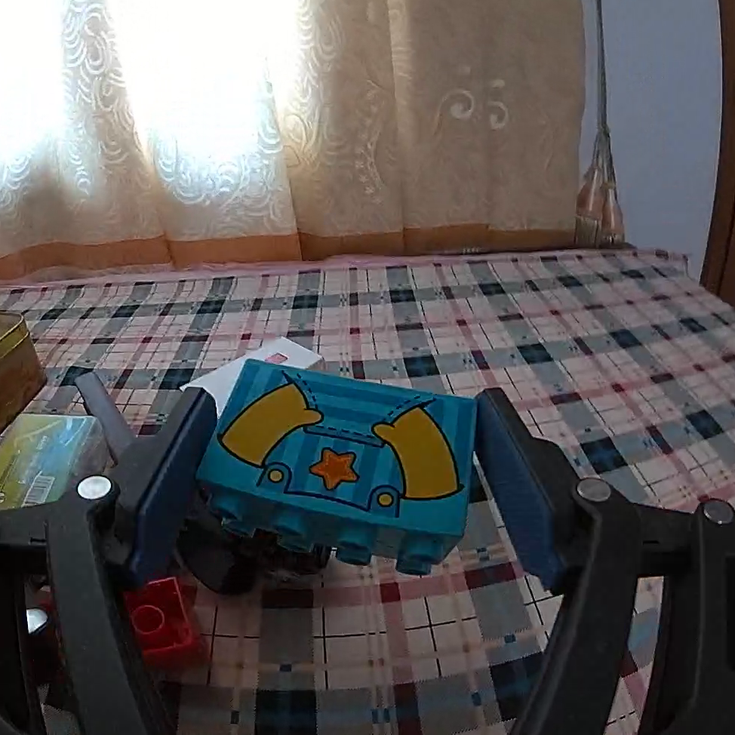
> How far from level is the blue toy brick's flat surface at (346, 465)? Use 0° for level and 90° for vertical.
18°.
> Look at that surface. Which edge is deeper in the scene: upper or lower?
Upper.
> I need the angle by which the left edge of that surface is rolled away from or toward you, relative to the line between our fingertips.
0°.
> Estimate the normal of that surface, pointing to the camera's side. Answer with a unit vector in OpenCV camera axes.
[0.04, -0.60, -0.80]
